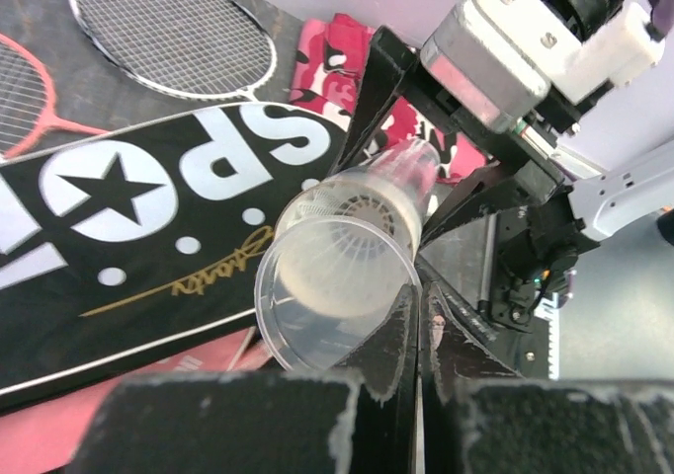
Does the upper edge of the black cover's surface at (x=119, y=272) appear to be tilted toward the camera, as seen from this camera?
No

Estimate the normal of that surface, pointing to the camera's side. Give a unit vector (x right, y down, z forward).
(0.30, -0.51, -0.81)

